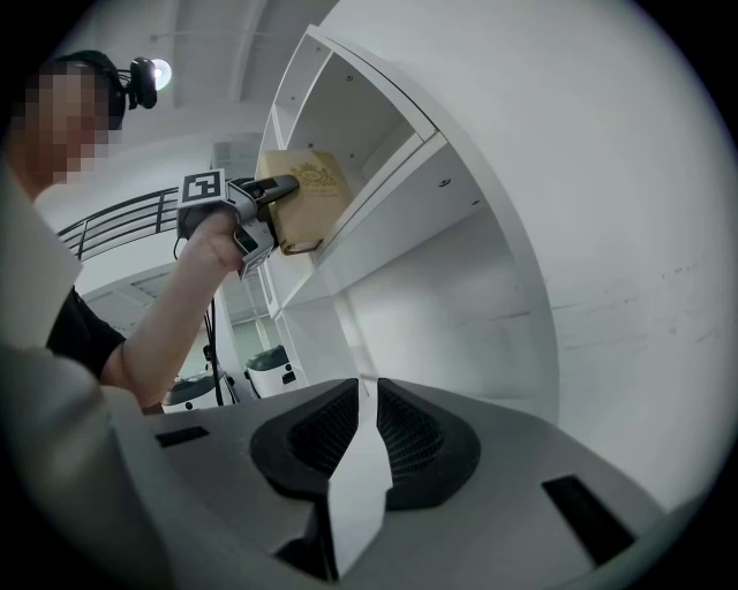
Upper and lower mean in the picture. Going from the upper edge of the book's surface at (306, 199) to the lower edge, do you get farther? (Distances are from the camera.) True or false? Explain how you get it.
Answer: Normal (right, down, forward): x=0.52, y=-0.18, z=-0.83
Result: false
